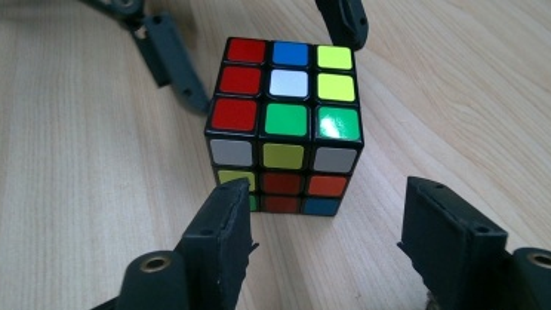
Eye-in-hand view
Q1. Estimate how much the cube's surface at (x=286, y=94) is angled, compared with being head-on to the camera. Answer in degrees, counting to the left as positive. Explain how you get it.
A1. Normal (right, down, forward): [0.01, -0.56, -0.83]
Result: -3

